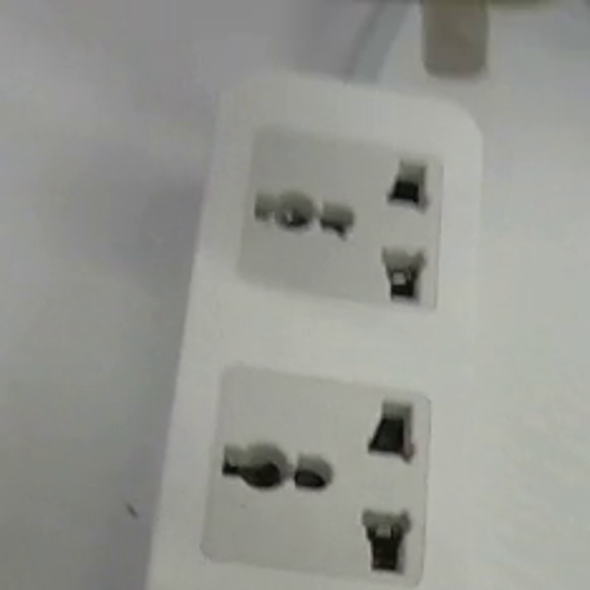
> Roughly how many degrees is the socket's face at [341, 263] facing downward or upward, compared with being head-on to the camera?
37° upward.
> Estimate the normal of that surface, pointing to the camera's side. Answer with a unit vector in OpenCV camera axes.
x=0.13, y=-0.58, z=-0.81
